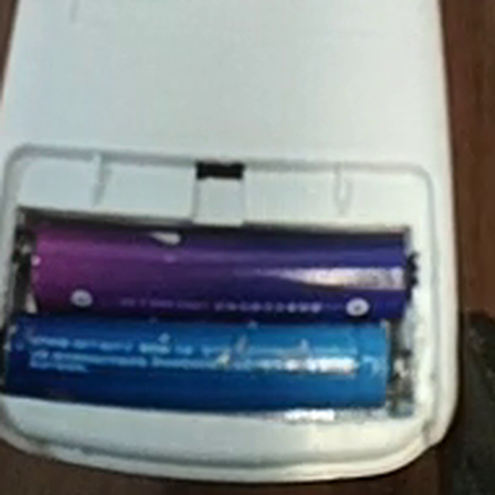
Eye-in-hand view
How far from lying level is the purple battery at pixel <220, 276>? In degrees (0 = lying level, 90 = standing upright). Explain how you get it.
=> Ends: left <30, 269>; right <410, 272>
Axis, right to left (right, down, forward): (-1.00, 0.00, -0.02)
Up: (-0.32, -0.19, -0.93)
Result: 20 degrees
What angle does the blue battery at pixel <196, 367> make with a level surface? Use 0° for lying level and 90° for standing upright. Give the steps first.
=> Ends: right <389, 365>; left <3, 355>
Axis, left to right (right, down, forward): (1.00, 0.01, 0.04)
Up: (-0.32, -0.19, -0.93)
Result: 21 degrees
